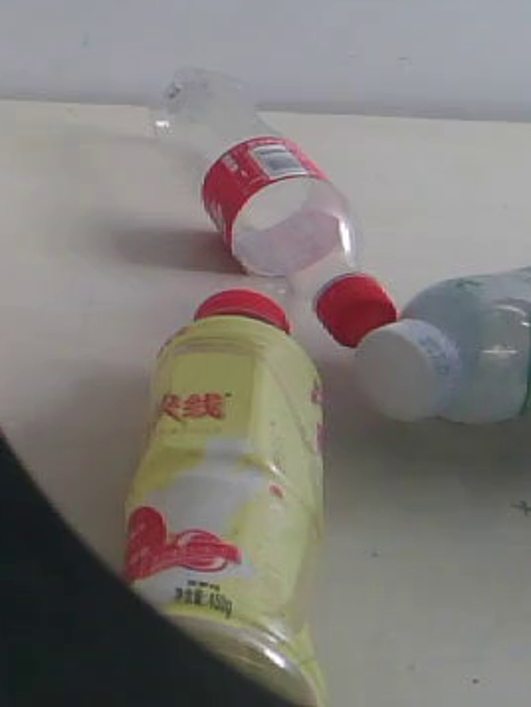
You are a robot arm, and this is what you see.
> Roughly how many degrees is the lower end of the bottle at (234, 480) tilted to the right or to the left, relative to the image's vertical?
left by 2 degrees
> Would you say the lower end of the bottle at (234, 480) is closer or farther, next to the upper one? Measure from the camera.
closer
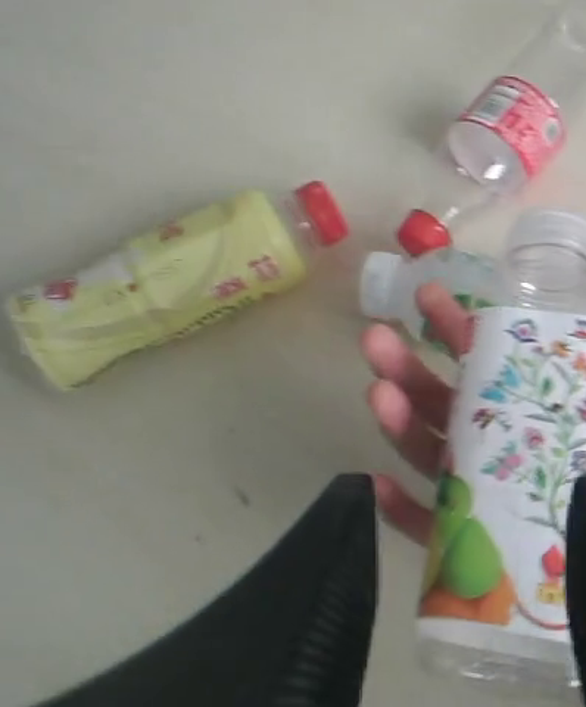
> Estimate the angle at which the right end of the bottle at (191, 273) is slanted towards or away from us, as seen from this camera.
towards by 5 degrees
